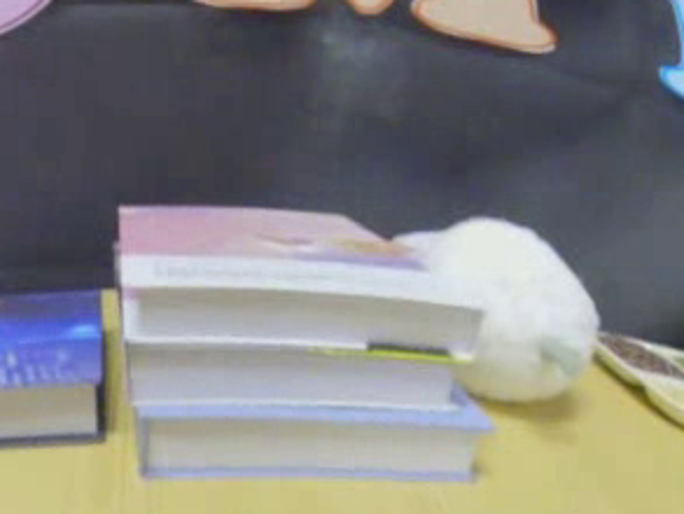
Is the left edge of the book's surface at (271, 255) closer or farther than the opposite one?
Closer.
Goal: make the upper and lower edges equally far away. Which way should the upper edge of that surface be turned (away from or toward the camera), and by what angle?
Turn it toward the camera by 76 degrees.
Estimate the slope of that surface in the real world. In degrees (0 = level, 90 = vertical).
2 degrees.
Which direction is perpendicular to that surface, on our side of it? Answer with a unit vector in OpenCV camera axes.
(0.14, -0.96, -0.23)
